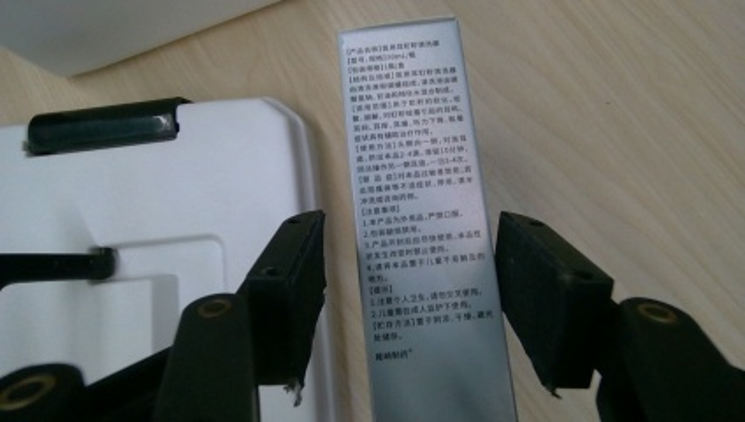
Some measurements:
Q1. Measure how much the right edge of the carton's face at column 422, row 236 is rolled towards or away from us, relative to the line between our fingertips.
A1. towards by 2°

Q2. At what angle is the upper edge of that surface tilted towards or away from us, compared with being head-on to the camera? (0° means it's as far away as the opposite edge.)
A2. away by 6°

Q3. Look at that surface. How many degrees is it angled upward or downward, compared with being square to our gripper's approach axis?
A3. up by 28°

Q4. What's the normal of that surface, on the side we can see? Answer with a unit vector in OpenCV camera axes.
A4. [-0.02, -0.17, -0.99]

